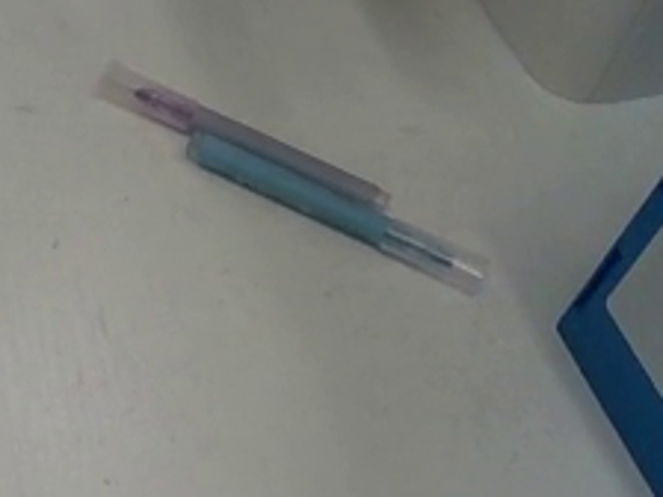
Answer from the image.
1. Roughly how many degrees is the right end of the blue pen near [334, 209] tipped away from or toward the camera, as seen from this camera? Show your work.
Ends: right [483, 279]; left [188, 141]
Axis, left to right (right, down, forward): x=0.90, y=0.44, z=-0.05
Result: 4° toward the camera
